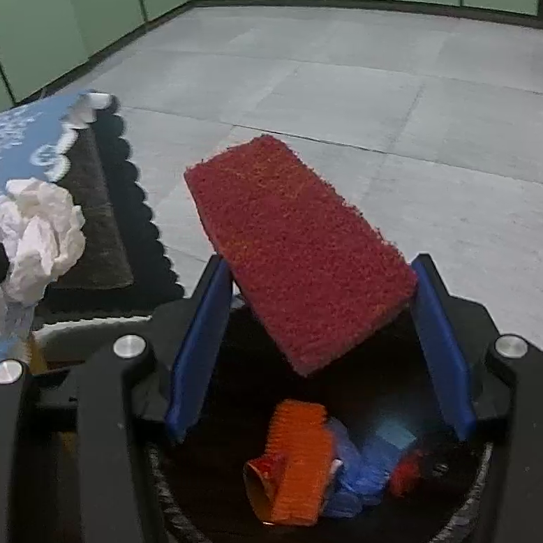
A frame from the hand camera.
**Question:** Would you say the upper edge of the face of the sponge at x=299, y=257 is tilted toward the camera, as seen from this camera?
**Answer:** No.

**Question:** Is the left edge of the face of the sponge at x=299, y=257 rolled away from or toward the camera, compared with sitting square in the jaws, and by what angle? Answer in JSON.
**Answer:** {"direction": "away", "degrees": 5}

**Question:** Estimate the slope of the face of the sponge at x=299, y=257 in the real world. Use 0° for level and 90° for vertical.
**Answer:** 7 degrees.

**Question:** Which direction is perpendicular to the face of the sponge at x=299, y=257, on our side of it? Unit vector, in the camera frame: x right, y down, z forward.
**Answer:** x=-0.18, y=-0.51, z=-0.84

